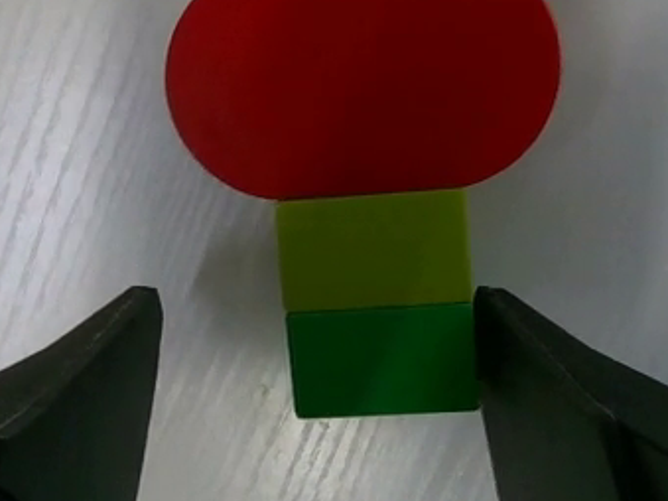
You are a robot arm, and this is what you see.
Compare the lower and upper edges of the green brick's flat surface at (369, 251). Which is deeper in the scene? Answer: The lower edge.
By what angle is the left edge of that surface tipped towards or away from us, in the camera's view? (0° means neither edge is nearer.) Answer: 0°.
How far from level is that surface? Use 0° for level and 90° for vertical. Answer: 3°.
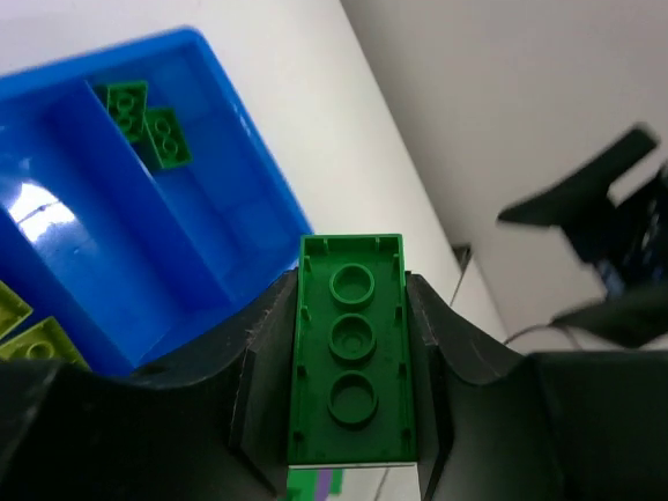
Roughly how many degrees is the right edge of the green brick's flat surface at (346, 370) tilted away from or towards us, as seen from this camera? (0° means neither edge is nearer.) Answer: 6° towards us.
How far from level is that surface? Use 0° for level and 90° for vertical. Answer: 59°.
